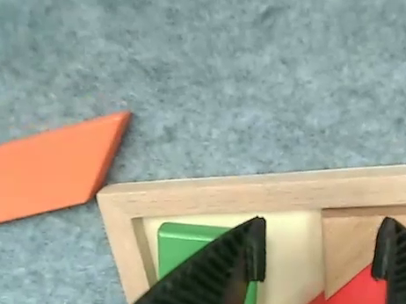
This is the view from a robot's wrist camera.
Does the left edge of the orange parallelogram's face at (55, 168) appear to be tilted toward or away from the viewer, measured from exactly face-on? away from the viewer
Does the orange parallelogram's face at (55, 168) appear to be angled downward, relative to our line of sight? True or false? true
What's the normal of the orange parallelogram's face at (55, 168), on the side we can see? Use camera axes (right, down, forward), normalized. x=-0.27, y=0.29, z=-0.92
